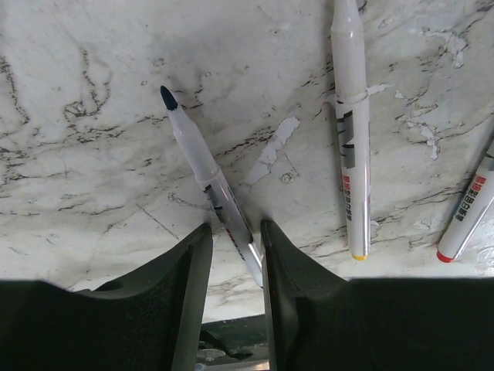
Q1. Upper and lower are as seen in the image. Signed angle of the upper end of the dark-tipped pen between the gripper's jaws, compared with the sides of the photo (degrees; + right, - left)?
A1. -28

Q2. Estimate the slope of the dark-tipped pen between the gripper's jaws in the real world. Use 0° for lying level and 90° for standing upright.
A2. 2°

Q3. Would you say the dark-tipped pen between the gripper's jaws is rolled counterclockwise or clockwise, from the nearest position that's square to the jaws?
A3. counterclockwise

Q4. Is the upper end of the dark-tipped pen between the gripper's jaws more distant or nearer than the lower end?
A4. nearer

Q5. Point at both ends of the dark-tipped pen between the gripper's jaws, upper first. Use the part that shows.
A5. 162,85 and 267,284

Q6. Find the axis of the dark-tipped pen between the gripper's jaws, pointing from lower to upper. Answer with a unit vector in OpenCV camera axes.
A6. x=-0.28, y=-0.67, z=-0.68

